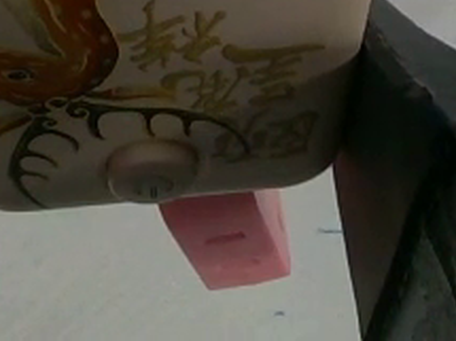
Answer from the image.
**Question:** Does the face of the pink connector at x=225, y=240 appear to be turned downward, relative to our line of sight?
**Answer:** Yes

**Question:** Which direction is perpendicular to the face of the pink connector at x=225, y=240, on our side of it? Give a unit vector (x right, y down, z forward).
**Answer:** x=0.10, y=0.88, z=-0.46

